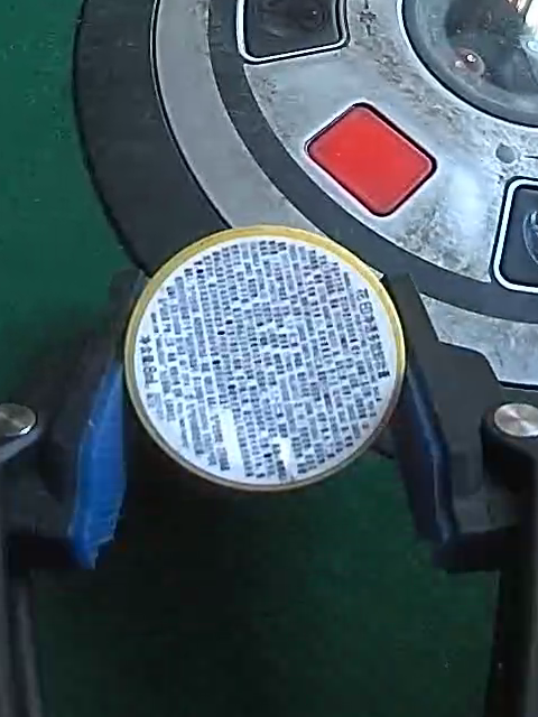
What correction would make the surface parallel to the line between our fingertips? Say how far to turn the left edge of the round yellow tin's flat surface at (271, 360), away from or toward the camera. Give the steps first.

Normal (right, down, forward): (0.03, -0.30, -0.95)
Line between the fingertips: (1.00, 0.00, 0.02)
Result: 0 degrees

